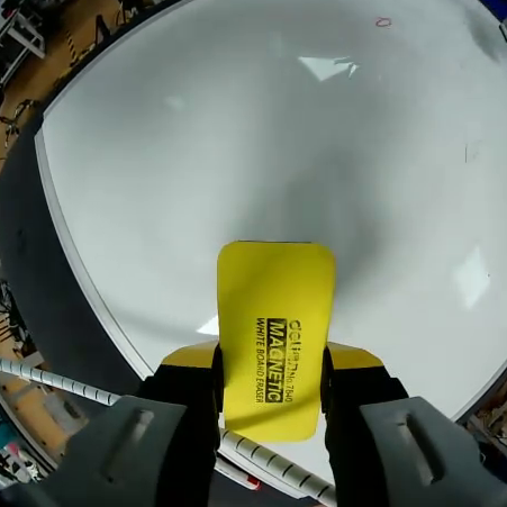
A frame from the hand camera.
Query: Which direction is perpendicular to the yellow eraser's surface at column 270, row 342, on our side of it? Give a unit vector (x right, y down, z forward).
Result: (-0.06, 0.02, -1.00)
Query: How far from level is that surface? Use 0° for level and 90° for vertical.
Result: 3 degrees.
